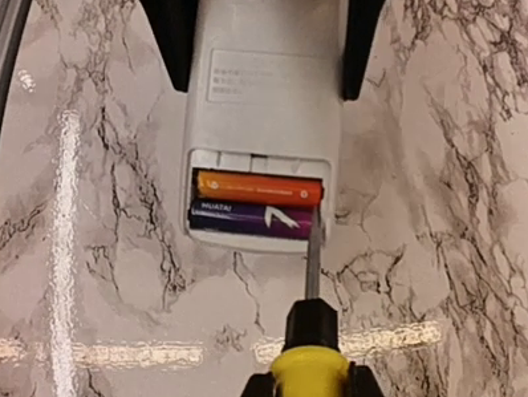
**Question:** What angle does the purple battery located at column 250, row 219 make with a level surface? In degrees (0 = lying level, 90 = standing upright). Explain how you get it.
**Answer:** Ends: right column 311, row 225; left column 189, row 213
Axis, left to right (right, down, forward): x=0.99, y=0.09, z=-0.08
Up: x=0.10, y=-0.31, z=-0.95
Result: 8°

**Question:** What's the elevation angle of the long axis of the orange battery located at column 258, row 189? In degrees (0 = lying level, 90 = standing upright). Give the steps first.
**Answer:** Ends: left column 196, row 184; right column 321, row 194
Axis, right to left (right, down, forward): x=-0.99, y=-0.08, z=0.08
Up: x=0.10, y=-0.31, z=-0.95
Result: 9°

